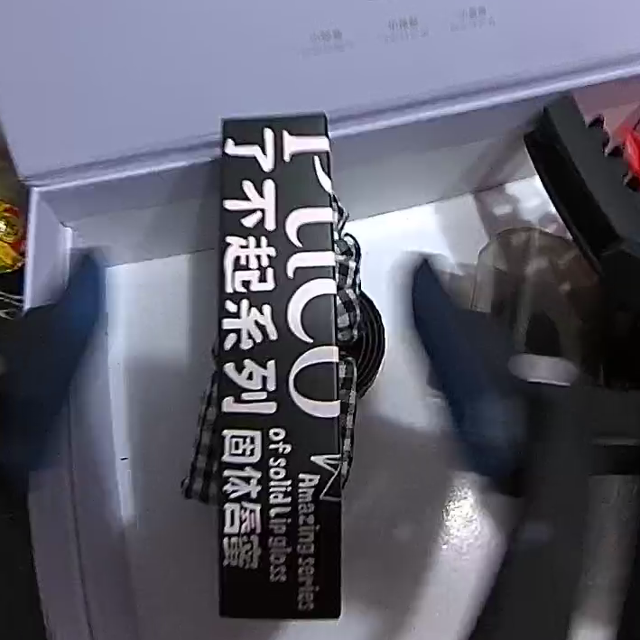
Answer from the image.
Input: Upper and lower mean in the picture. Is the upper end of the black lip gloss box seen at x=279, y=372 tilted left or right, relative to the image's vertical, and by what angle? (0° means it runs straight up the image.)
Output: 2 degrees left
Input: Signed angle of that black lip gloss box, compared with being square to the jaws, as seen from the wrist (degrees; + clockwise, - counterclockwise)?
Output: -2
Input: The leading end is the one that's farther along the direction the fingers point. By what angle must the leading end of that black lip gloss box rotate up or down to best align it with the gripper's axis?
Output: turn it 48 degrees down
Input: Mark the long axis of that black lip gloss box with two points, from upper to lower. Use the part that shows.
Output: x=270, y=116 and x=285, y=620
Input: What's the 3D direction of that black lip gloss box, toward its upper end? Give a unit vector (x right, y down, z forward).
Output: x=-0.06, y=-0.99, z=0.09
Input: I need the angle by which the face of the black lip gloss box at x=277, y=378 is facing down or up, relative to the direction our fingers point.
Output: 42 degrees up
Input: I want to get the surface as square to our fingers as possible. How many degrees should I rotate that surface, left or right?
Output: turn it 7 degrees right
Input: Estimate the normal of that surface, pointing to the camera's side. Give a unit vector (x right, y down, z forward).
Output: x=0.05, y=-0.10, z=-0.99
